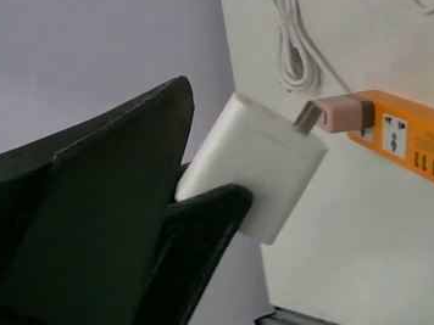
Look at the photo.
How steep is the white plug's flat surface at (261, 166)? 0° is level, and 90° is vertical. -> 71 deg
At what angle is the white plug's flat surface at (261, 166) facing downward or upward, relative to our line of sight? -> 17 deg down
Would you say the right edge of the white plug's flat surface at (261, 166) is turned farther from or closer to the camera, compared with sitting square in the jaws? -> farther
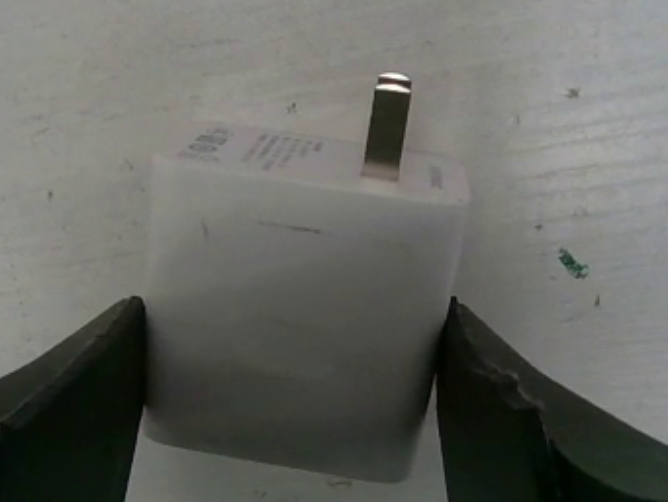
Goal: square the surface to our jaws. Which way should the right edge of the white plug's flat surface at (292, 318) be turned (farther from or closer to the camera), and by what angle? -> turn it 6 deg farther from the camera
